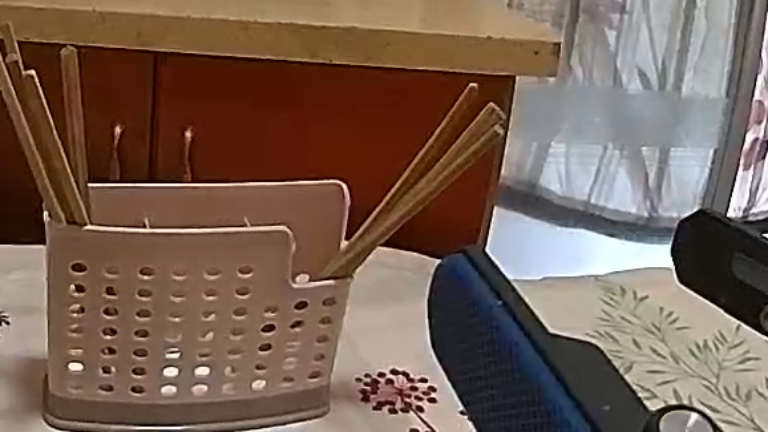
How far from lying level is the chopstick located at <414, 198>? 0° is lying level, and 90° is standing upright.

53°

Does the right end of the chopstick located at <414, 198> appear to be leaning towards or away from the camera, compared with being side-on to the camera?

towards

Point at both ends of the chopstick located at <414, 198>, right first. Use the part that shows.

<504, 114> and <320, 279>

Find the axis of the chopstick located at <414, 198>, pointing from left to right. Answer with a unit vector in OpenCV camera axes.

[0.68, -0.59, -0.44]

